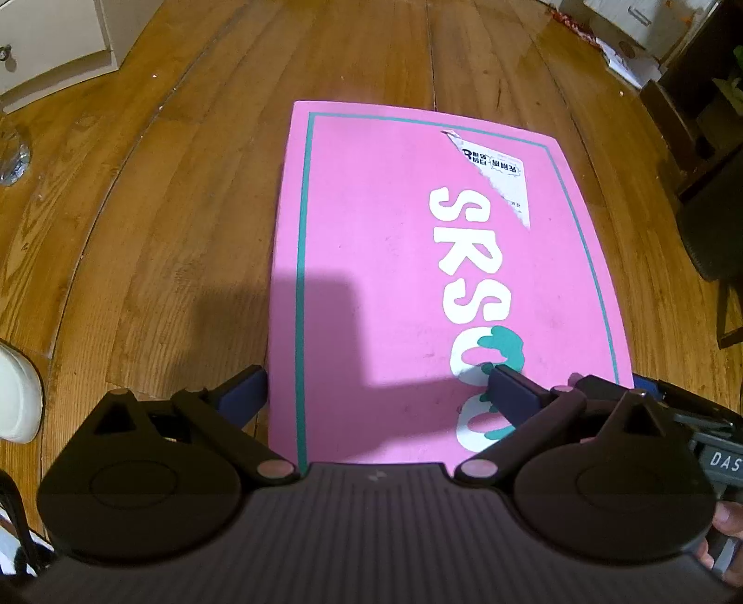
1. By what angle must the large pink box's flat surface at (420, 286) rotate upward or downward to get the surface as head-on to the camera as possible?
Turn it down by 22°
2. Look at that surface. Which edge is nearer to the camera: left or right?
Left
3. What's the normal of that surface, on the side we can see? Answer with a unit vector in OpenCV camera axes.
(0.20, -0.31, -0.93)
